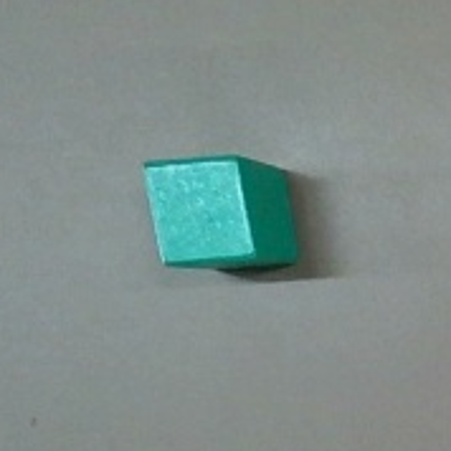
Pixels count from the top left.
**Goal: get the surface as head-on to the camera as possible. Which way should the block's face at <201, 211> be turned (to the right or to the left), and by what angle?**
Turn it right by 27°

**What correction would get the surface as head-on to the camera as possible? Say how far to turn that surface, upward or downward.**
Turn it down by 5°

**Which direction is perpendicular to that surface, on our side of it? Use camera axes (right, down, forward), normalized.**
[-0.44, -0.07, -0.90]

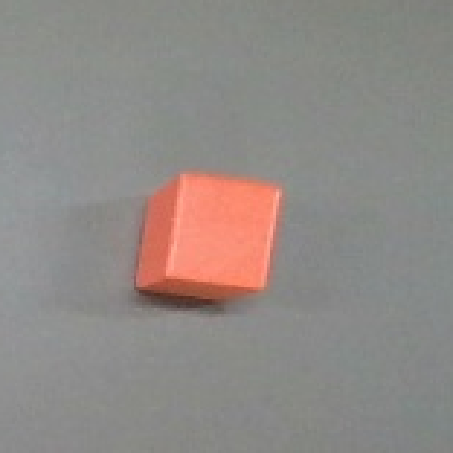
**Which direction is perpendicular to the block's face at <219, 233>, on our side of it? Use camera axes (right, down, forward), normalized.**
[0.29, -0.13, -0.95]

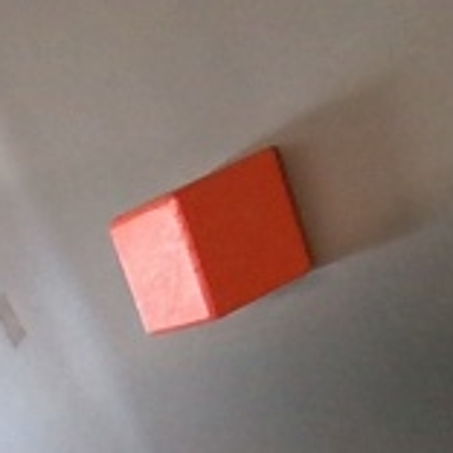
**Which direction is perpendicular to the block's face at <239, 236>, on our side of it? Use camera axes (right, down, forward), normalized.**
[0.54, -0.21, -0.82]

